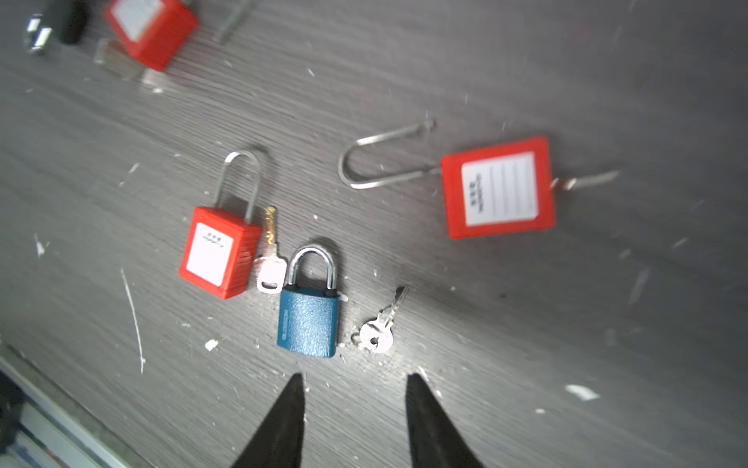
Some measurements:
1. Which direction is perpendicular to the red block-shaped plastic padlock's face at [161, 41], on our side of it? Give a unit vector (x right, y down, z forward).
x=0.59, y=0.80, z=-0.11
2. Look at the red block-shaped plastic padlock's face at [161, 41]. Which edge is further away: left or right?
the right edge
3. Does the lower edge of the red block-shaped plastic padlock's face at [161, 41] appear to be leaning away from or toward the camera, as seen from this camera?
away from the camera
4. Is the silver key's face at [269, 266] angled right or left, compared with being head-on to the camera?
left
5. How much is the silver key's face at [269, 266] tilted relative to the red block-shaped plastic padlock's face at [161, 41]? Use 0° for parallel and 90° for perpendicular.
86°
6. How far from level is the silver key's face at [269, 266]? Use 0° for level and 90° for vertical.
3°
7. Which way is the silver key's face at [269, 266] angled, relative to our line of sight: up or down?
down
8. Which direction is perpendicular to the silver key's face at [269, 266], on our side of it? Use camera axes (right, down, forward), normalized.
x=-0.16, y=0.08, z=-0.98
